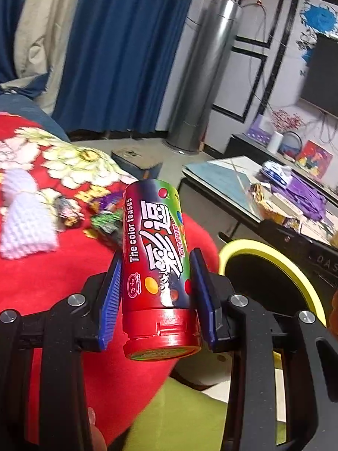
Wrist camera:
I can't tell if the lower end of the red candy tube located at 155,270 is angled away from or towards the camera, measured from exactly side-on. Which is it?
towards
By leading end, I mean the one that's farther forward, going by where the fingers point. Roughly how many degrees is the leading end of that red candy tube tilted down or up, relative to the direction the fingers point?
up by 38°
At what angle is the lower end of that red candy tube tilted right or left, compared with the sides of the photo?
right by 5°
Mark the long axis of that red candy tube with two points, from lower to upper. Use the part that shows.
162,361 and 148,178
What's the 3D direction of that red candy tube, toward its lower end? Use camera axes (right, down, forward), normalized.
(0.11, 0.85, -0.51)
